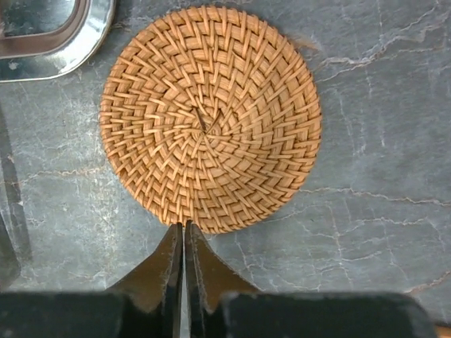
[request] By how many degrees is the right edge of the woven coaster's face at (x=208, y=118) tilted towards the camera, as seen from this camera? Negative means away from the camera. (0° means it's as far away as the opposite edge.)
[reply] 4
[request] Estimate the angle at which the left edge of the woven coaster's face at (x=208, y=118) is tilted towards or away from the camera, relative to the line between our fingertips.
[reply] away from the camera by 7°
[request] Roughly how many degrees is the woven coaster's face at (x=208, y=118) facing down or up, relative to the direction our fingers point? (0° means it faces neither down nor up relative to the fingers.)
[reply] up by 33°
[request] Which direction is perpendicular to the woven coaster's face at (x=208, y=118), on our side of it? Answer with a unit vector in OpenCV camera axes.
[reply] [-0.02, 0.23, -0.97]
